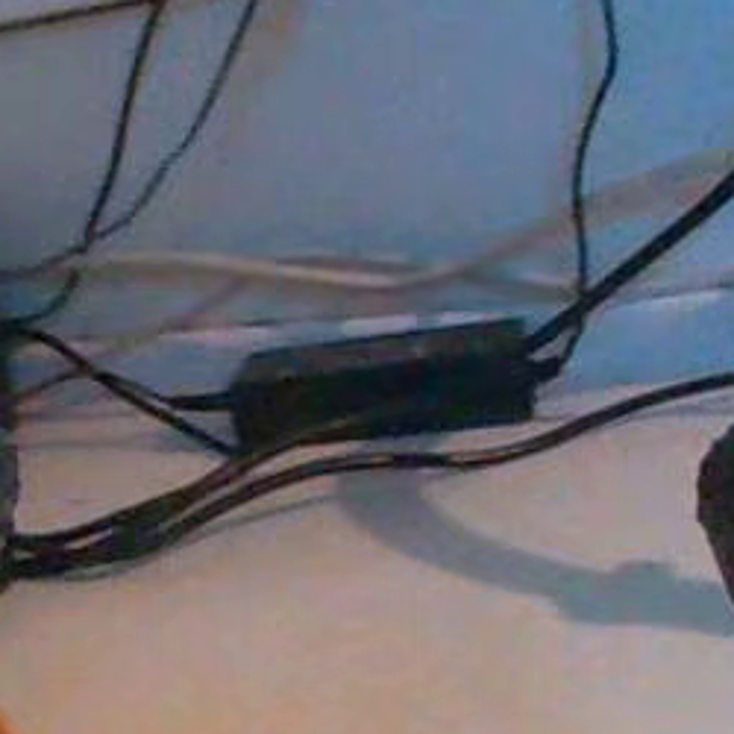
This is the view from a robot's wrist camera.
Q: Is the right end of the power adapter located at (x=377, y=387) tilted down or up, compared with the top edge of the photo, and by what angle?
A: 6 degrees up
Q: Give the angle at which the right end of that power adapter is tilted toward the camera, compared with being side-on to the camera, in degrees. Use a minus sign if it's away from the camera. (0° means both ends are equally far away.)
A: 8
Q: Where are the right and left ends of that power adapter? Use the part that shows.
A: (x=536, y=371) and (x=221, y=402)
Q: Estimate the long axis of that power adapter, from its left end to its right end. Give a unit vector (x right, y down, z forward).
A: x=0.98, y=-0.10, z=-0.15
